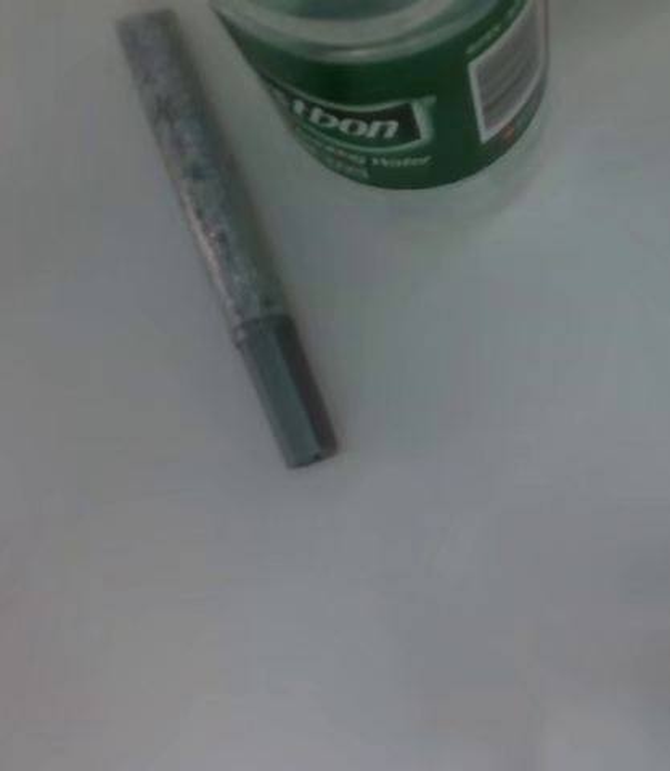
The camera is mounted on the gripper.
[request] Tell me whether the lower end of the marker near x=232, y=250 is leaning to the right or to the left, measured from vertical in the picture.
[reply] right
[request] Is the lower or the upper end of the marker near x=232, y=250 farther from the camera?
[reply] upper
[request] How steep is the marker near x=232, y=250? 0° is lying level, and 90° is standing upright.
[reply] 0°
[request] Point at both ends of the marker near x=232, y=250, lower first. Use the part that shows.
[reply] x=316, y=461 and x=138, y=13
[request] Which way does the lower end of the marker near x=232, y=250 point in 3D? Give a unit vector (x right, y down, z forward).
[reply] [0.36, 0.91, -0.21]
